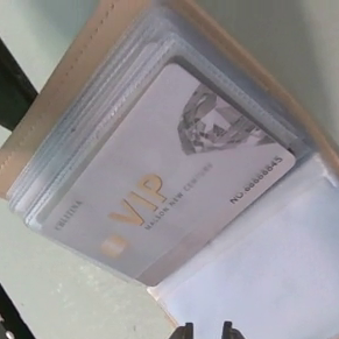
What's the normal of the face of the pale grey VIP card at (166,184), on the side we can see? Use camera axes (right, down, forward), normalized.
[0.04, 0.60, -0.80]
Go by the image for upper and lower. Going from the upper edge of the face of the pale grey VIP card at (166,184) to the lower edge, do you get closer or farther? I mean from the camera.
Farther.
